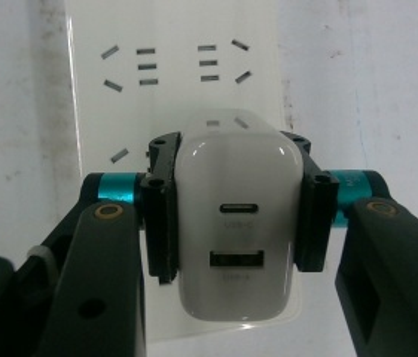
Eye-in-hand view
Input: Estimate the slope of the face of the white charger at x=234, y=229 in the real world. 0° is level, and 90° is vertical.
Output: 20°.
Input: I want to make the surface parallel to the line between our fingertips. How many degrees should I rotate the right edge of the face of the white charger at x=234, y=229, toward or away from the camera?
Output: Turn it 1° away from the camera.
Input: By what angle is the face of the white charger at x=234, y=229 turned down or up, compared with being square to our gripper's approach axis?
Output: 0°.
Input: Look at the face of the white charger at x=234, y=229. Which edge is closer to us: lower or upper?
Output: The upper edge.
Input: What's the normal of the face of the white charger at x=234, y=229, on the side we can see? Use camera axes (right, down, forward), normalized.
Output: [0.01, 0.31, -0.95]
